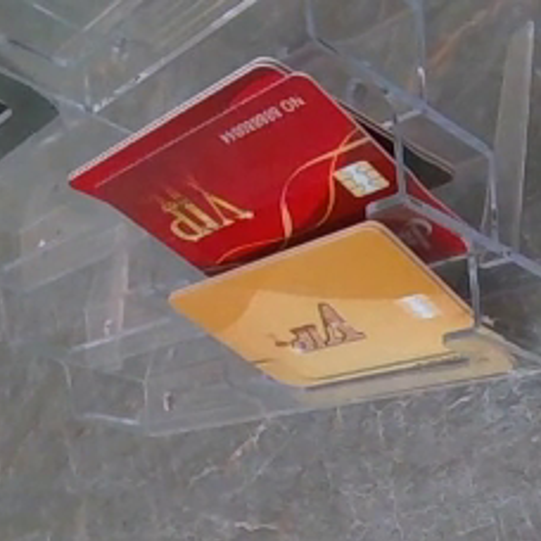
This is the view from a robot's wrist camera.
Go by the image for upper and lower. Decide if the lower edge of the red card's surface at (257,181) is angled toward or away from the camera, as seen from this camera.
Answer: Away from the camera.
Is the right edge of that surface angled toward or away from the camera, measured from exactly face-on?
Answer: Toward the camera.
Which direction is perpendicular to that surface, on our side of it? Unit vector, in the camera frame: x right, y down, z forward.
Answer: (-0.34, 0.80, -0.49)
